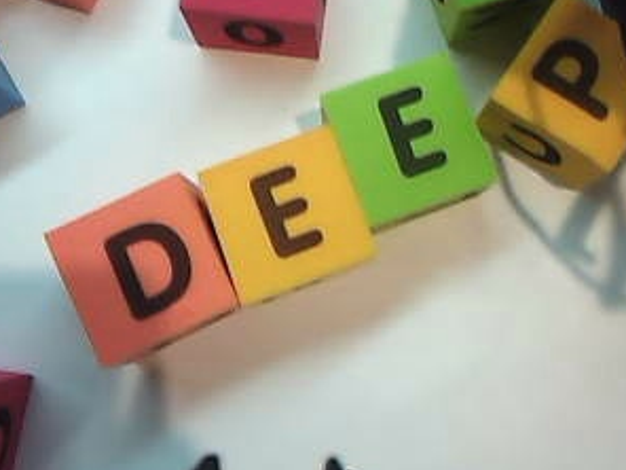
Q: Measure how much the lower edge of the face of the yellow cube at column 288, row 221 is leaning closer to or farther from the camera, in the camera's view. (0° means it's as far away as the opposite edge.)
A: Closer by 6°.
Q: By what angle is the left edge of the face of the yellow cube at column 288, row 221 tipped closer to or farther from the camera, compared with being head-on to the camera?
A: Farther by 3°.
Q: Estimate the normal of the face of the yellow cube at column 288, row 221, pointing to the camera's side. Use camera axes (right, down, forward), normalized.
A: (-0.02, -0.08, -1.00)
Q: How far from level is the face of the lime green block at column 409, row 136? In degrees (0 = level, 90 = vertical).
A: 1°.
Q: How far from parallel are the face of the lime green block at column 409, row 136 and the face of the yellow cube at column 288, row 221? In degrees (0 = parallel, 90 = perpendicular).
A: 1°.
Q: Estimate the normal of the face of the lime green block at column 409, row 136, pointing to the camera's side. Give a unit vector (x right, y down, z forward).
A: (-0.01, -0.06, -1.00)
